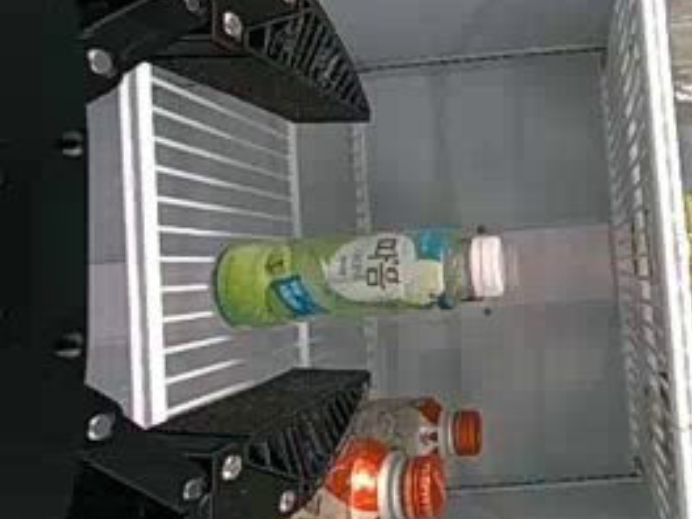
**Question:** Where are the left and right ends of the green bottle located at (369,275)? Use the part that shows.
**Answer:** (213,290) and (504,263)

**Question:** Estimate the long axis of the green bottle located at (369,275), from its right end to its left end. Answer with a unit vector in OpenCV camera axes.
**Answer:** [-0.94, 0.09, 0.32]

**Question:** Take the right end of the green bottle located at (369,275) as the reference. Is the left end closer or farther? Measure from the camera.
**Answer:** Farther.

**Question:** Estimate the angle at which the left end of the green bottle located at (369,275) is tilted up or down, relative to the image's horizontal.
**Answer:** 5 degrees down.

